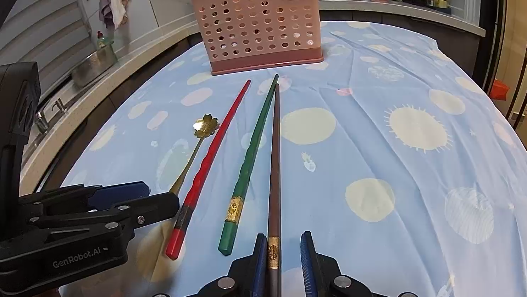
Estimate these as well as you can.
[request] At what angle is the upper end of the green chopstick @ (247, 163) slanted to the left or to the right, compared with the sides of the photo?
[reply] 17° to the right.
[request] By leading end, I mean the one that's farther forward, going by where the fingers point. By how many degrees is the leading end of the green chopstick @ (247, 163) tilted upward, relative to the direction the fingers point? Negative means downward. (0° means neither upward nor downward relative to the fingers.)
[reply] 37
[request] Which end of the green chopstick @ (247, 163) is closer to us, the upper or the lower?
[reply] The lower end.
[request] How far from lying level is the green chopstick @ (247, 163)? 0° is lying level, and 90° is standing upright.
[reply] 1°.
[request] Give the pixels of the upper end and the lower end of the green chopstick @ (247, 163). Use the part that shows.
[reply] (277, 74) and (223, 254)
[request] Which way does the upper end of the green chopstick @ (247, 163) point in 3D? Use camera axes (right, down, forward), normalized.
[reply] (0.17, -0.67, 0.72)
